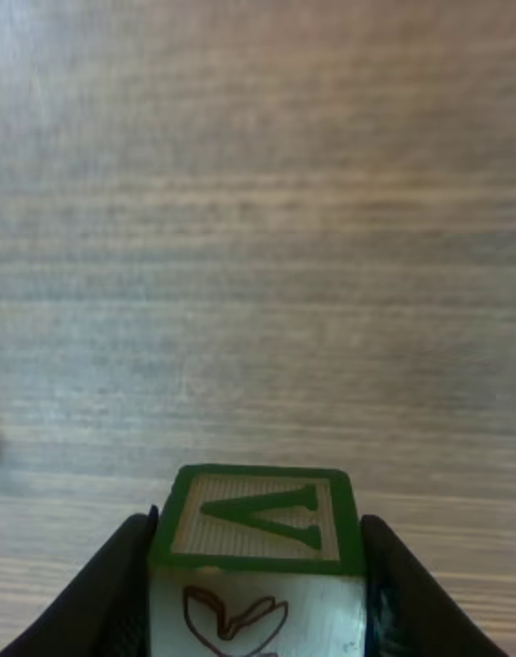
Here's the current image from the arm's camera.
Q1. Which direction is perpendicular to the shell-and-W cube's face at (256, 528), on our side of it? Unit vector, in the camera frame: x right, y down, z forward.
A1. x=0.03, y=-0.96, z=-0.27

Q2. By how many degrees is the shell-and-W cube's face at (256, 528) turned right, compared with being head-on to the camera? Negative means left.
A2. 3

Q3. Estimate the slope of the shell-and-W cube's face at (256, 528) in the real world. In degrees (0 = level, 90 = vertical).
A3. 73 degrees.

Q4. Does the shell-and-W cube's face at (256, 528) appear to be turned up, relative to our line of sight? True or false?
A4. True.

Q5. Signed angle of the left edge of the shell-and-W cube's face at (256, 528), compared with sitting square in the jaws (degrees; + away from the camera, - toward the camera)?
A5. -1

